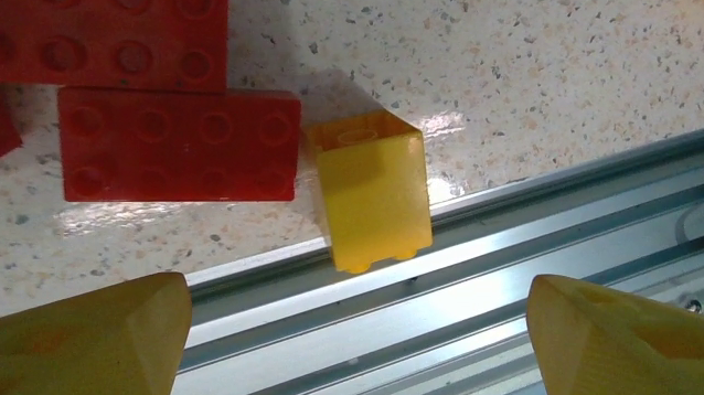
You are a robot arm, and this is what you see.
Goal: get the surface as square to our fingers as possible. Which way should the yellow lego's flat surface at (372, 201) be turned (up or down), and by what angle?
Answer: turn it 14° down
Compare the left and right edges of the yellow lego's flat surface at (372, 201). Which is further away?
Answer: the right edge
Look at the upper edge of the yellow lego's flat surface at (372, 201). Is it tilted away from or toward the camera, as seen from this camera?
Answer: toward the camera
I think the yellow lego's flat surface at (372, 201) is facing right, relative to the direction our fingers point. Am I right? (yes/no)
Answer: yes
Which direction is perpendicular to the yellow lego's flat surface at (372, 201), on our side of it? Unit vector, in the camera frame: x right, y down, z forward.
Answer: x=0.22, y=0.34, z=-0.92
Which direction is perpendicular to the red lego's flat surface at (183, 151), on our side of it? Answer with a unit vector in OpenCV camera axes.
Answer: x=0.23, y=0.37, z=-0.90
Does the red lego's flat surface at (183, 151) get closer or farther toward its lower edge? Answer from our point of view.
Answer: farther
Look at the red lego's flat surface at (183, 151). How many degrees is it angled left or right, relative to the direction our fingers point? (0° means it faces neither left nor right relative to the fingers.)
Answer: 15° right
